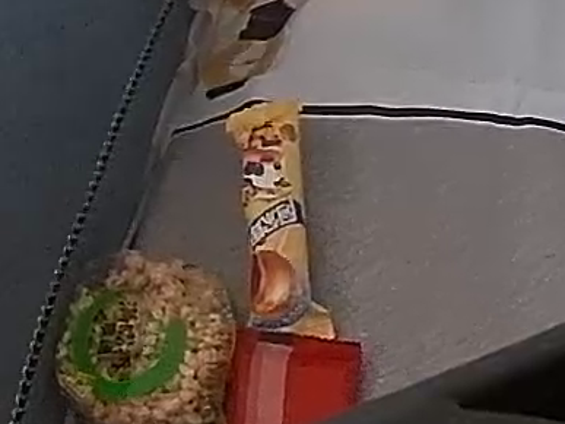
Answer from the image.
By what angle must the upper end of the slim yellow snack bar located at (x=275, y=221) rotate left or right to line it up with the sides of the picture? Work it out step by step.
Ends: upper (x=270, y=101); lower (x=287, y=339)
Result: Turn it right by 4°

